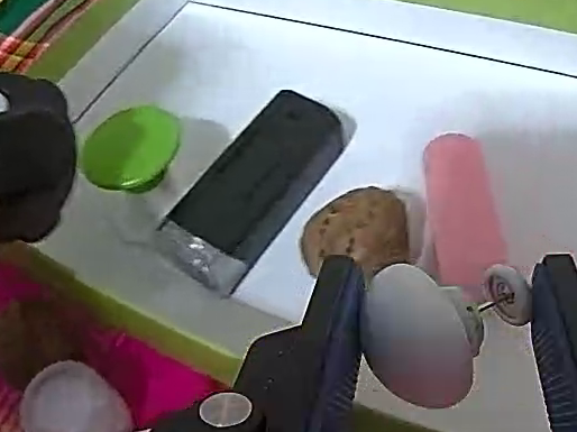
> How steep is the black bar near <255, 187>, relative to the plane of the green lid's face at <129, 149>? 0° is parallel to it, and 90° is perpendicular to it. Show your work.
Ends: lower <184, 273>; upper <328, 102>
Axis, upper to lower (right, down, forward): (-0.58, 0.73, -0.37)
Other normal: (-0.22, -0.56, -0.80)
Result: 1 degree.
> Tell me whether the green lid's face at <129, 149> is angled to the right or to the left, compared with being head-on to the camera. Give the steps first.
Normal (right, down, forward): (-0.22, -0.56, -0.80)
Result: Left.
